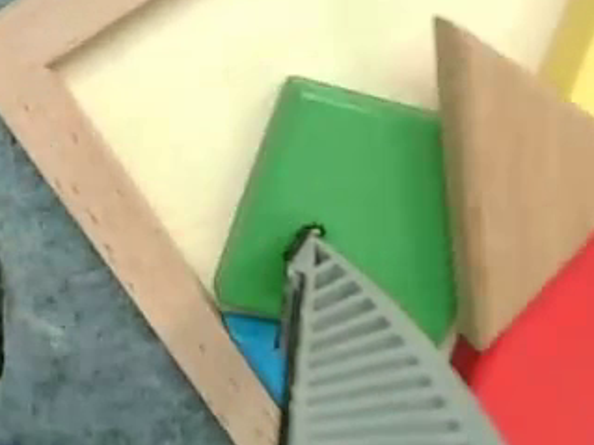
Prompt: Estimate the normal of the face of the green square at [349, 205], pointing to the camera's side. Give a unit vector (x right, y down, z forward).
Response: [0.18, 0.40, -0.90]

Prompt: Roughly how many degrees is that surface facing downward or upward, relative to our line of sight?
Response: Down by 23°

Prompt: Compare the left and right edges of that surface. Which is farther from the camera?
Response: Right

